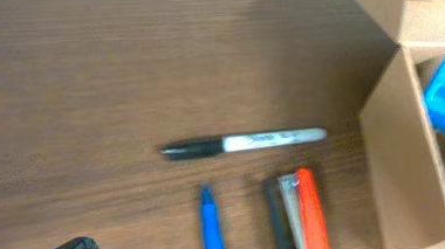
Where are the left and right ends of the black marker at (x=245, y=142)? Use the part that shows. (x=161, y=153) and (x=326, y=132)
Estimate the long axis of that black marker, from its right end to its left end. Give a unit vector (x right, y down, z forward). [-0.99, 0.11, -0.04]
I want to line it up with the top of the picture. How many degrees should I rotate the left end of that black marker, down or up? turn it up by 7 degrees
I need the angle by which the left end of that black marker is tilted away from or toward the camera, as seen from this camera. toward the camera by 6 degrees
